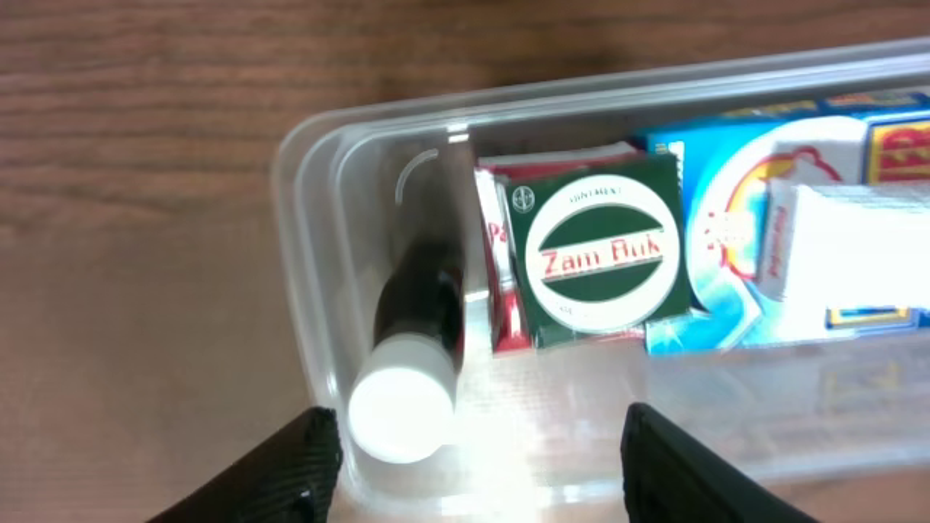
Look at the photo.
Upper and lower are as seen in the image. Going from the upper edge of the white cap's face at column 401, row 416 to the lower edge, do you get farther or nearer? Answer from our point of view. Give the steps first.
Normal (right, down, forward): [0.01, 0.25, -0.97]
Result: Farther.
